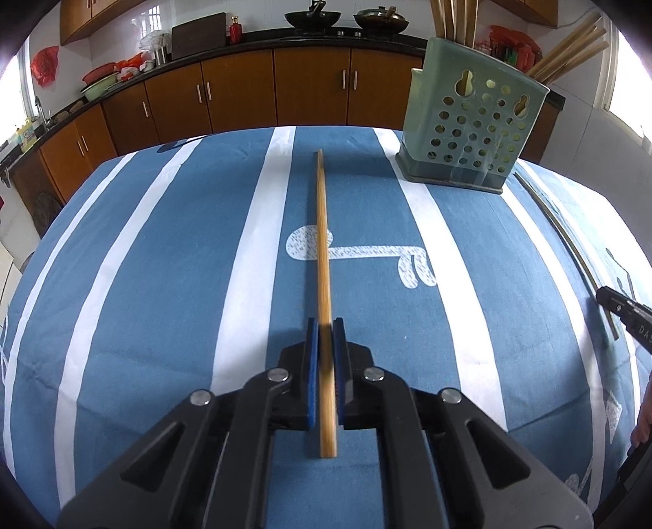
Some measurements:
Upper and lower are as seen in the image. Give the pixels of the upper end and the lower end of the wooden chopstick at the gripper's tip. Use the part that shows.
(320, 149) and (329, 457)

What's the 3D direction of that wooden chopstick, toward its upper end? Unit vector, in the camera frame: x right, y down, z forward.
(-0.03, -0.78, 0.63)

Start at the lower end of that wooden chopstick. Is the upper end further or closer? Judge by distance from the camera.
further

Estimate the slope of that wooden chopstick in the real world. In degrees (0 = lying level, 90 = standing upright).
1°

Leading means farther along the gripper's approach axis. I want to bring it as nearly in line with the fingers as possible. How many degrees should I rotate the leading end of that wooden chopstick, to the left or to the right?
turn it right by 2°

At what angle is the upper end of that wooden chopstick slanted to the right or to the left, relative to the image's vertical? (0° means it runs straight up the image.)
left by 2°

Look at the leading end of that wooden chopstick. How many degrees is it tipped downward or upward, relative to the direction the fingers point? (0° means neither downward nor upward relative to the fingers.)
up by 36°

